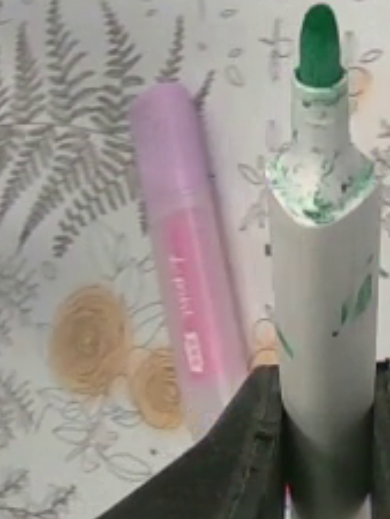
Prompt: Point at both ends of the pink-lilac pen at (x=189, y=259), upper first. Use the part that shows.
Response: (x=154, y=84) and (x=223, y=432)

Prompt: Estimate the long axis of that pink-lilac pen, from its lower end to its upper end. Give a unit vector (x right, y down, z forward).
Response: (-0.19, -0.94, 0.28)

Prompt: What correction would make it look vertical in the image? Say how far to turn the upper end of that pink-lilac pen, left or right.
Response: Turn it 11° right.

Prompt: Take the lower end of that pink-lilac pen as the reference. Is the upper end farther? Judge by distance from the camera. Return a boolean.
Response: True

